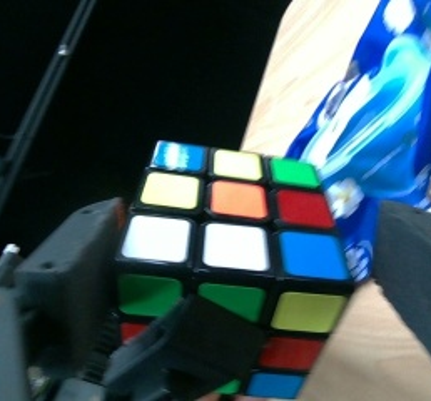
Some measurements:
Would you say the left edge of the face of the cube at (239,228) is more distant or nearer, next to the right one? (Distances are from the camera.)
Nearer.
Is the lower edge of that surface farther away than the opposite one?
No.
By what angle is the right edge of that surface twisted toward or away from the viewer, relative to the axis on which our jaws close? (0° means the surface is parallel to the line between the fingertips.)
5 degrees away from the viewer.
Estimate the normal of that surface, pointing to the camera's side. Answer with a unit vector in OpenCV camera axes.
x=0.10, y=-0.79, z=-0.61
